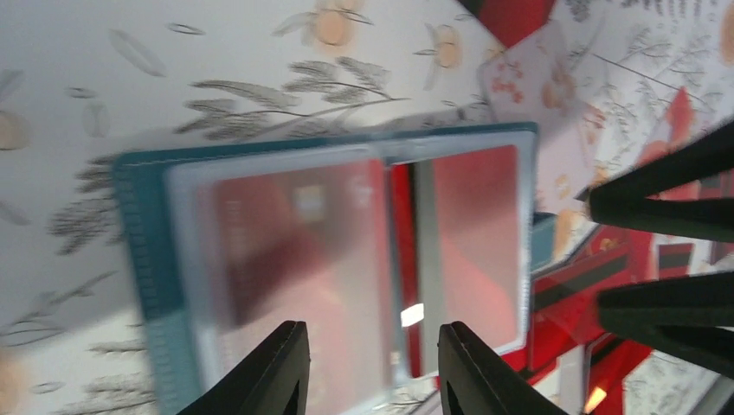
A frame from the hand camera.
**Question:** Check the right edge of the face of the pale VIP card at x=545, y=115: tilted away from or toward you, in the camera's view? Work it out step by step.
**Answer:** Normal (right, down, forward): (0.49, 0.17, -0.86)
Result: away

